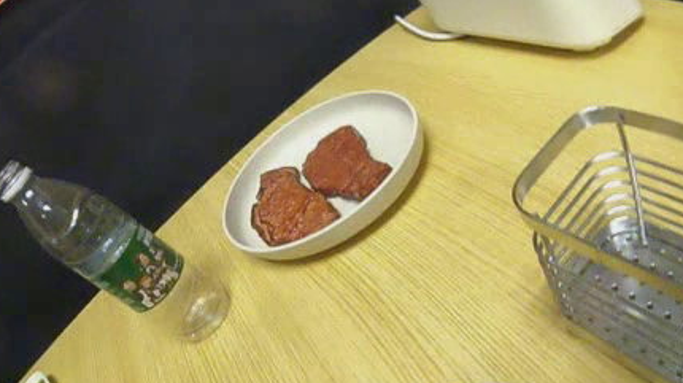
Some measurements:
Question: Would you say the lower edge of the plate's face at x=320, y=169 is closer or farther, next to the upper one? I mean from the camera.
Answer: Closer.

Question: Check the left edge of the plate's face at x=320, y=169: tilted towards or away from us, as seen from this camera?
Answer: Away.

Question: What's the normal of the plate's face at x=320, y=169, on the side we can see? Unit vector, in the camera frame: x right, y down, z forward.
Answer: (-0.53, -0.63, -0.57)

